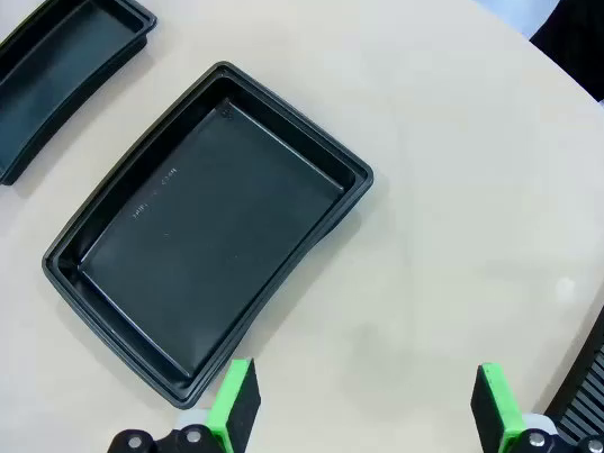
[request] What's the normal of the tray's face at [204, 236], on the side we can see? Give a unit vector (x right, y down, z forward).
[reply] [0.02, -0.23, -0.97]
